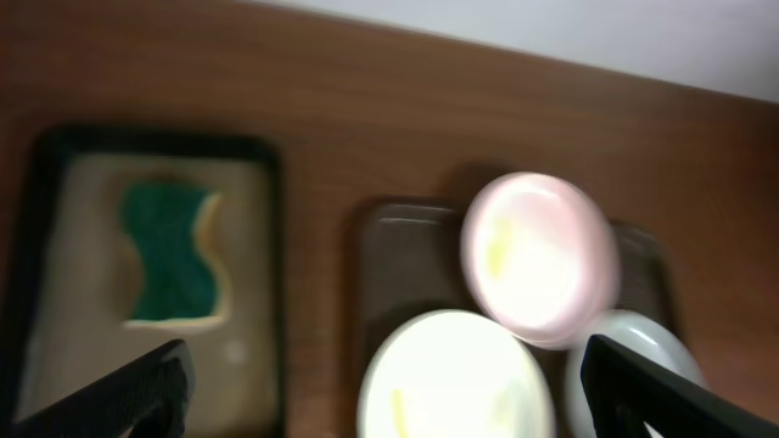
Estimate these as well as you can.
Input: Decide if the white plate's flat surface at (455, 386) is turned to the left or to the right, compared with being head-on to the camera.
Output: right
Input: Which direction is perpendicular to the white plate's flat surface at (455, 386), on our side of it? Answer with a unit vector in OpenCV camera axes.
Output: [0.31, -0.30, -0.90]
